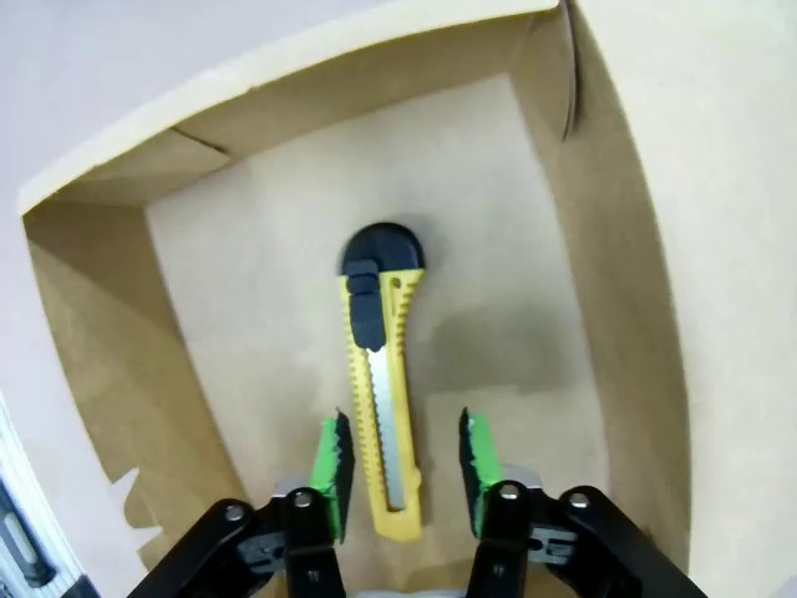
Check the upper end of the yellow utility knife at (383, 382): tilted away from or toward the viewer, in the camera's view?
Toward

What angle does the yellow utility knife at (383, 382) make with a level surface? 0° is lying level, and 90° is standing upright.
4 degrees

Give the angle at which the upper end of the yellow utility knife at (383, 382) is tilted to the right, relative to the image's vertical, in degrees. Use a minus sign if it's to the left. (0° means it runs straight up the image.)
-4

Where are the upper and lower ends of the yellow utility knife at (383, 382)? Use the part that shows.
(372, 223) and (396, 541)

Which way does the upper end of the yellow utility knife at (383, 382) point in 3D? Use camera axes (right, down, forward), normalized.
[-0.06, -0.99, -0.16]

